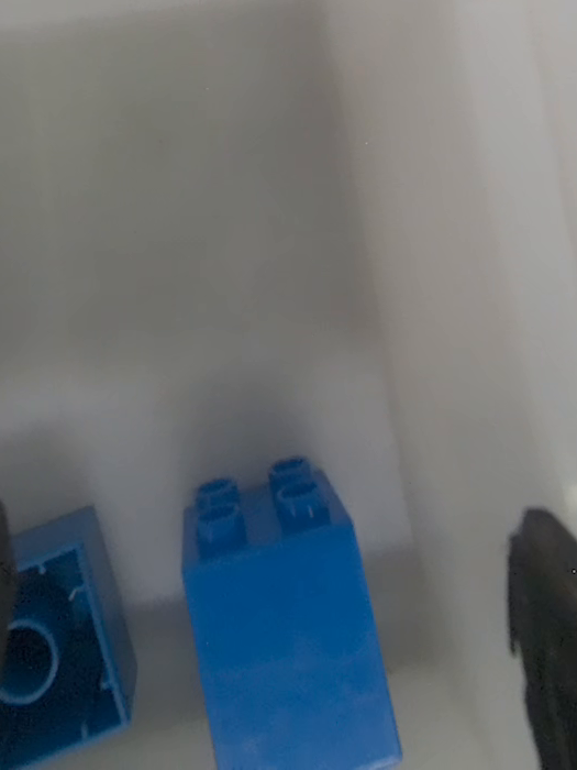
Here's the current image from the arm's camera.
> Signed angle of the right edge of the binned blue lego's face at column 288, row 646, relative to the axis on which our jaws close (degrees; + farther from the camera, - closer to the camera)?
2
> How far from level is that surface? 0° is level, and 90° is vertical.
2°
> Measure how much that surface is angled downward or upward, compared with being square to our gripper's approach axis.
upward by 37°
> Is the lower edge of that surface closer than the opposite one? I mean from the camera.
no
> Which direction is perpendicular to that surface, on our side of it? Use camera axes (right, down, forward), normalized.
x=0.08, y=0.14, z=-0.99
